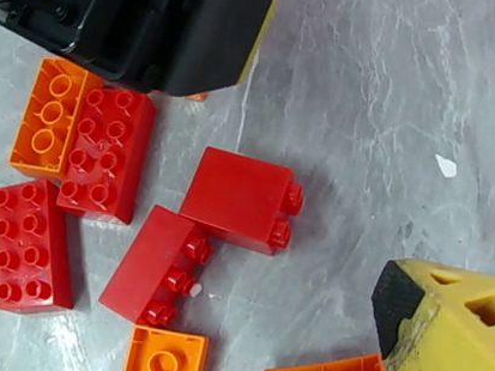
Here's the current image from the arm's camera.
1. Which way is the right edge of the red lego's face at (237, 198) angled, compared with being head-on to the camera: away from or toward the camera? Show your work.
Normal (right, down, forward): [-0.14, -0.31, -0.94]
Result: toward the camera
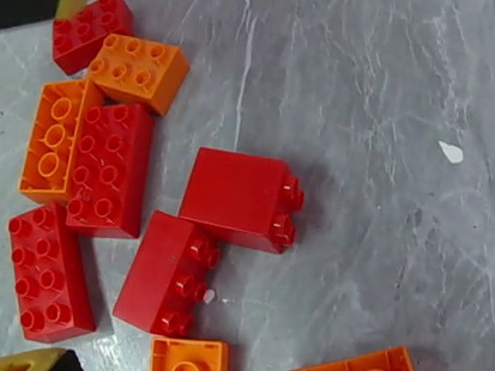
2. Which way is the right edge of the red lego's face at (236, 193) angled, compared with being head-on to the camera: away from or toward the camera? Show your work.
Normal (right, down, forward): [-0.24, -0.36, -0.90]
Result: toward the camera
